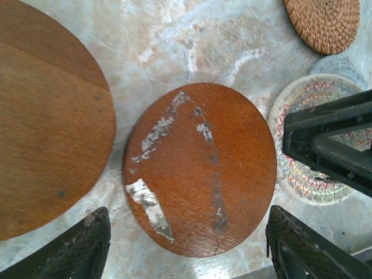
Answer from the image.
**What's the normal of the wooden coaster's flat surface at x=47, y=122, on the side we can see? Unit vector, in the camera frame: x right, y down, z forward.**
(0.42, -0.01, -0.91)

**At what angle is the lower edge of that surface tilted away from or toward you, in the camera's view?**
toward me by 4 degrees

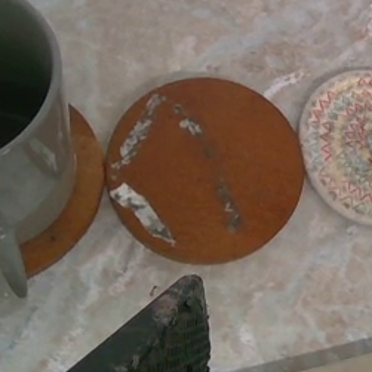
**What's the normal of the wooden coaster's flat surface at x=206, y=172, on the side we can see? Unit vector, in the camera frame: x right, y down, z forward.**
(0.09, -0.30, -0.95)

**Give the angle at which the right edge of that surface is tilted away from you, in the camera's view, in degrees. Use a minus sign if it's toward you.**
7

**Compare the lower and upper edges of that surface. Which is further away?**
the upper edge

